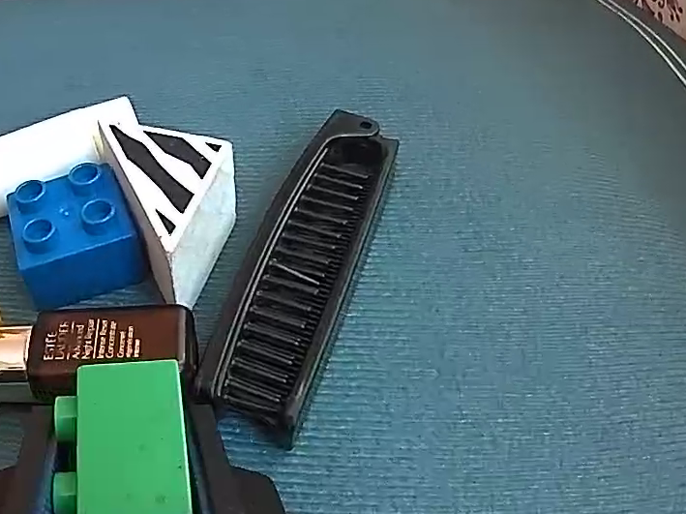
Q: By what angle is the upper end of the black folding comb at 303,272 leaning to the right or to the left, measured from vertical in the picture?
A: Right by 22°
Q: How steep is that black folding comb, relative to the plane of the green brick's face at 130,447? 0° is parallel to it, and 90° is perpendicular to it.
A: 7°
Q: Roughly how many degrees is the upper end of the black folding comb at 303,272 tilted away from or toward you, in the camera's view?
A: Away by 40°
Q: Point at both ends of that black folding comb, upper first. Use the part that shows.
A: 360,115 and 237,426
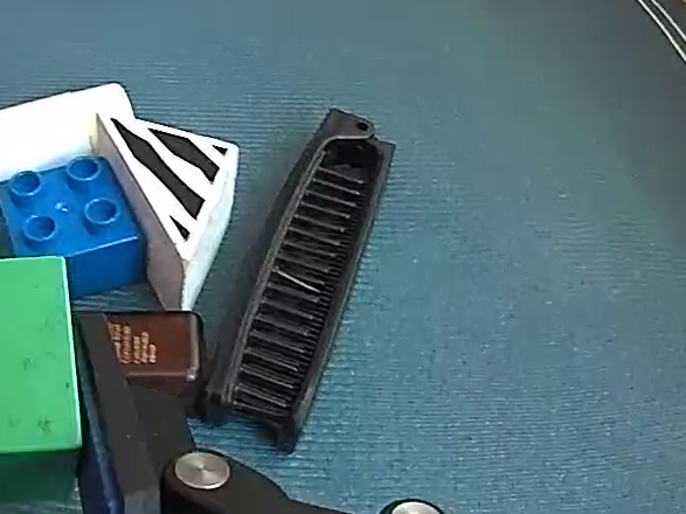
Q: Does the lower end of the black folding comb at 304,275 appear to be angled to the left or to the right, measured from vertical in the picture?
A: Left
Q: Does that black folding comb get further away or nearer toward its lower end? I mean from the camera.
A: Nearer
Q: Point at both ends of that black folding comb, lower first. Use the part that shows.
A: 245,434 and 351,113
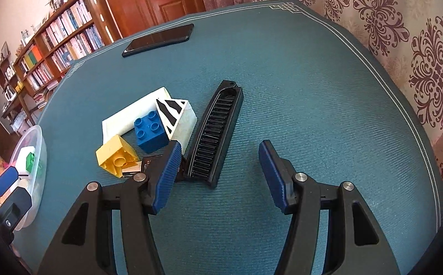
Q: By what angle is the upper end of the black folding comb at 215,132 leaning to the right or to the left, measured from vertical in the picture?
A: Right by 20°
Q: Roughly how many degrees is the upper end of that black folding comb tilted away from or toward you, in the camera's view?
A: Away by 26°
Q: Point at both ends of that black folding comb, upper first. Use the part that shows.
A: 233,81 and 196,183
